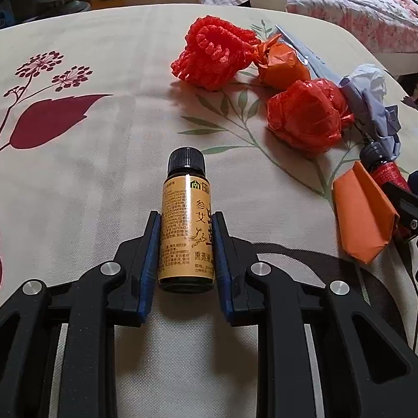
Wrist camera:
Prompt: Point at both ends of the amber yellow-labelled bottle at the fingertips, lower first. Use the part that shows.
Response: (184, 292) and (186, 147)

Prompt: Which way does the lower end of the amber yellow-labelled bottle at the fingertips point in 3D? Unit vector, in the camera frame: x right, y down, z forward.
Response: [0.04, 0.88, -0.46]

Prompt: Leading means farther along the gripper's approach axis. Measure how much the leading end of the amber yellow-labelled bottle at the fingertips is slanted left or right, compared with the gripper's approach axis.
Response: Right by 1°.

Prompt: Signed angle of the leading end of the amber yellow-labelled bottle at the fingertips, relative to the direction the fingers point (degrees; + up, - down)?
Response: 35

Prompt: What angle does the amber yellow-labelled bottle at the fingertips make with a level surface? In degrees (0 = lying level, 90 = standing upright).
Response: 0°.

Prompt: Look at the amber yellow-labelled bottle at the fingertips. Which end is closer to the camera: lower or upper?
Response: Lower.

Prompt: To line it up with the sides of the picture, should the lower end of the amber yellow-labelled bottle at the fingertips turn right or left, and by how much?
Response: Turn it right by 1°.

